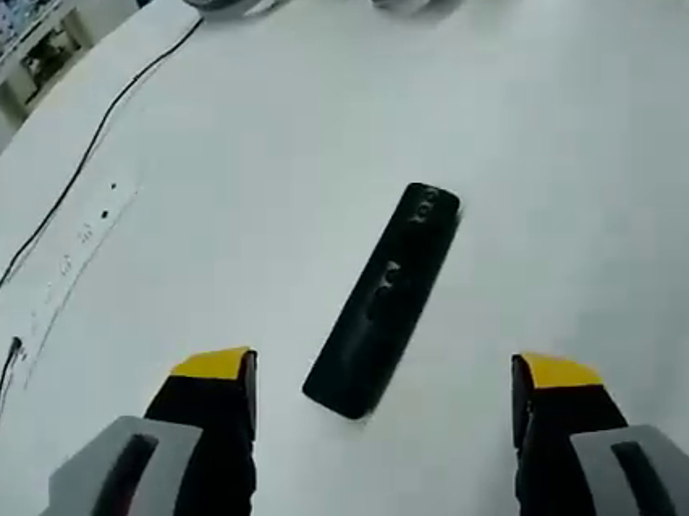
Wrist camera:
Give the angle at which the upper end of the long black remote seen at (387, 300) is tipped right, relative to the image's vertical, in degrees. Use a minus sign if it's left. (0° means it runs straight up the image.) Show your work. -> Ends: upper (442, 189); lower (330, 408)
Result: 27
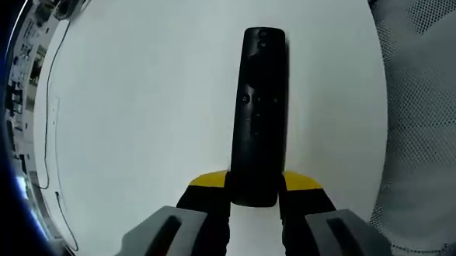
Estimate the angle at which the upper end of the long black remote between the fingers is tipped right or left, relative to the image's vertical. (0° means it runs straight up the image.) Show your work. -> Ends: upper (266, 27); lower (252, 206)
Result: right by 4 degrees
